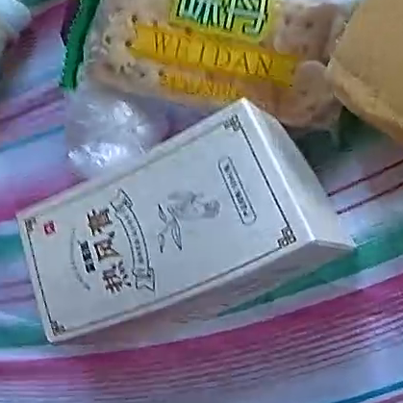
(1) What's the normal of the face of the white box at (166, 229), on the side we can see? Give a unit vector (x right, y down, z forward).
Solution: (-0.46, -0.14, -0.88)
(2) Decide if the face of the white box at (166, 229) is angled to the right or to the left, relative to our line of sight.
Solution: left
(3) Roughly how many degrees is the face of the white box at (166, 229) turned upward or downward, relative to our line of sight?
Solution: up by 7 deg
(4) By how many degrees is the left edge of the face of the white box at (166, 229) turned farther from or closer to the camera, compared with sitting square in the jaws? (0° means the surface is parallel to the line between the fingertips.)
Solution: farther by 26 deg
